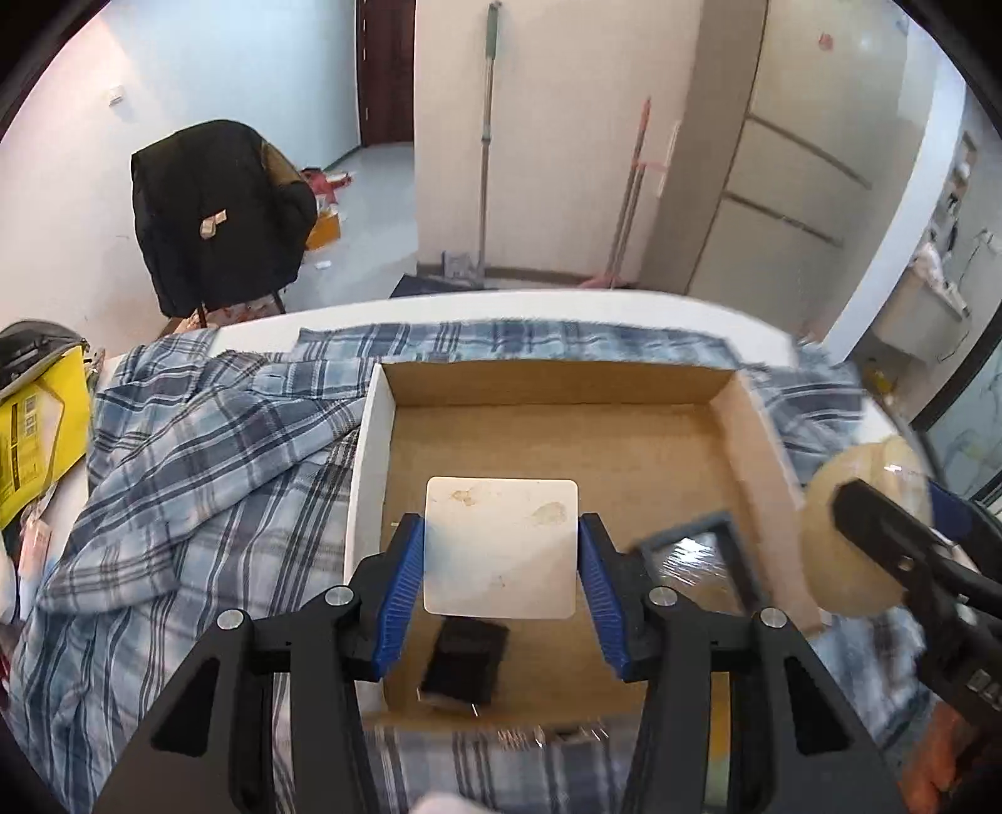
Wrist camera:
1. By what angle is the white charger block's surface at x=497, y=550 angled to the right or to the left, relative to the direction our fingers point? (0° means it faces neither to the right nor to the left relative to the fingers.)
7° left
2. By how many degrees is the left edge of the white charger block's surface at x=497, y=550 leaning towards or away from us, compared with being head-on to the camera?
6° away
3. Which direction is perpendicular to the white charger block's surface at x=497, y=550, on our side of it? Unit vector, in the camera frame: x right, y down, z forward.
x=-0.09, y=-0.29, z=-0.95
